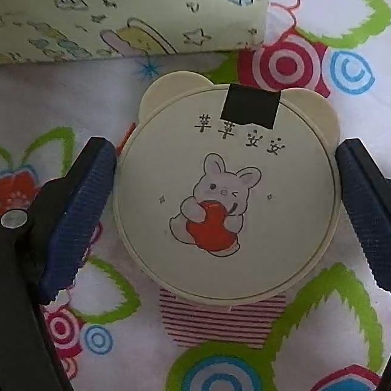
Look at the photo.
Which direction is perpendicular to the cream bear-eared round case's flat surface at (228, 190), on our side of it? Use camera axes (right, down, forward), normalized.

x=-0.16, y=-0.04, z=-0.99

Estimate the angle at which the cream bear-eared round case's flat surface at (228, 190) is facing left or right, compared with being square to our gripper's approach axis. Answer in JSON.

{"direction": "left", "degrees": 7}

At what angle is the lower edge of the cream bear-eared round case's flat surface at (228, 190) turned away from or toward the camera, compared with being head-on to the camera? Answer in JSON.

{"direction": "toward", "degrees": 3}

